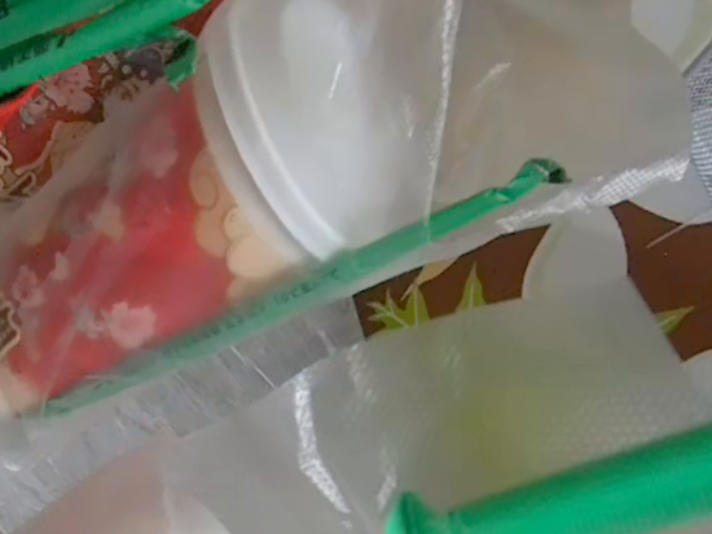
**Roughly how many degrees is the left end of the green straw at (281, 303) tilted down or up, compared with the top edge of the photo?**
Down by 26 degrees.

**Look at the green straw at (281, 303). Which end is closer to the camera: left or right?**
Right.

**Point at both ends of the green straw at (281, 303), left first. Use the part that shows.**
(42, 418) and (564, 168)

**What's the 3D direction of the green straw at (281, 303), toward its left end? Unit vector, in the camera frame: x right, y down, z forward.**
[-0.85, 0.36, 0.39]

